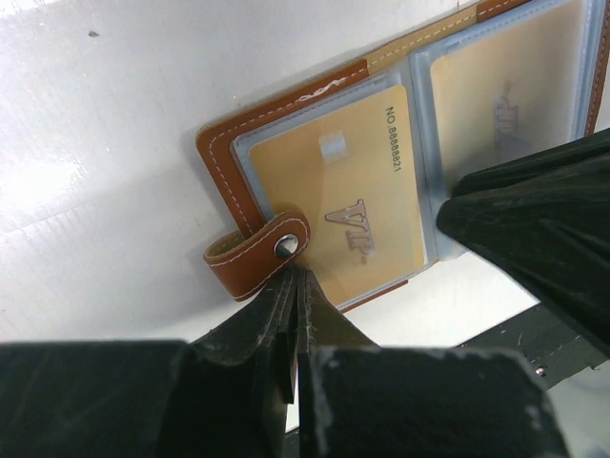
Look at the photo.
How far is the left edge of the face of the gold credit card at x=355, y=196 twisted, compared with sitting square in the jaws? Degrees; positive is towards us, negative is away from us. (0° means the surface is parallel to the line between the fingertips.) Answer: 21
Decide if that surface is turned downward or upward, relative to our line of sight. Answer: Down.
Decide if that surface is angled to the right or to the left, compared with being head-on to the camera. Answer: Right.
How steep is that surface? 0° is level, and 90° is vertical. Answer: 2°.
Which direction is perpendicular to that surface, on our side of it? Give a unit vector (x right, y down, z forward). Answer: [0.33, 0.52, -0.79]
